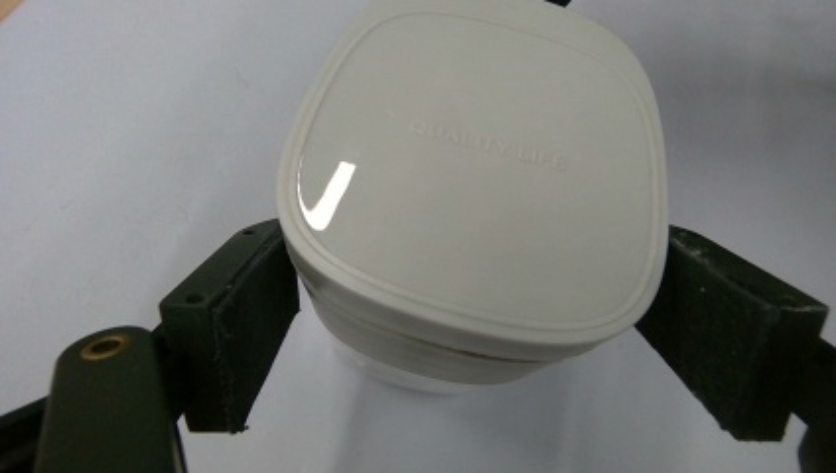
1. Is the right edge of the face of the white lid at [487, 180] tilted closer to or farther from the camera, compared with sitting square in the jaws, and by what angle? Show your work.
Normal (right, down, forward): (0.07, -0.31, -0.95)
Line between the fingertips: (1.00, 0.00, 0.00)
Result: farther from the camera by 4 deg
